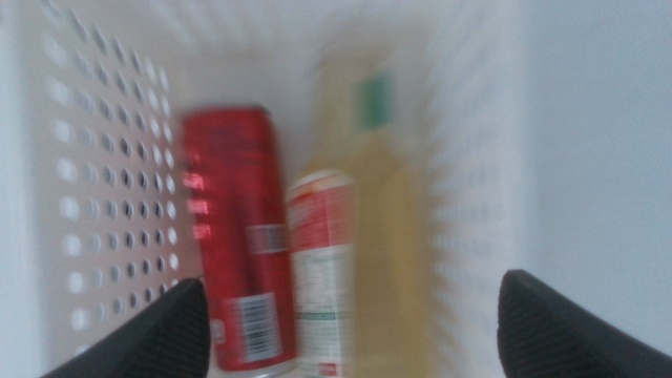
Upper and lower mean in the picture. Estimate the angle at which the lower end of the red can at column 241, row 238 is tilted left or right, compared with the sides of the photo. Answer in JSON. {"direction": "right", "degrees": 6}
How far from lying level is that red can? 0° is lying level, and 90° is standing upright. 4 deg
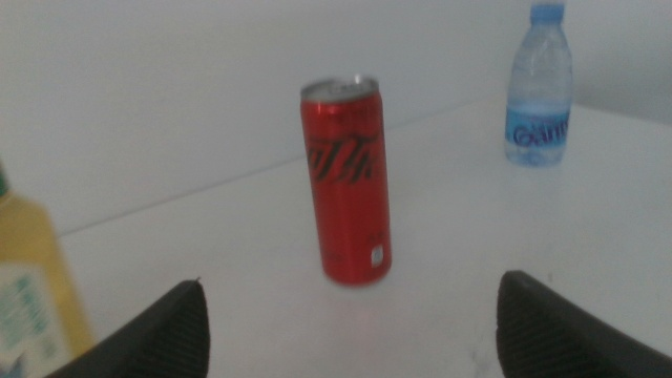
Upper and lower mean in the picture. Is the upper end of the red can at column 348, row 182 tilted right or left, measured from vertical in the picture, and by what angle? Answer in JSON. {"direction": "left", "degrees": 5}
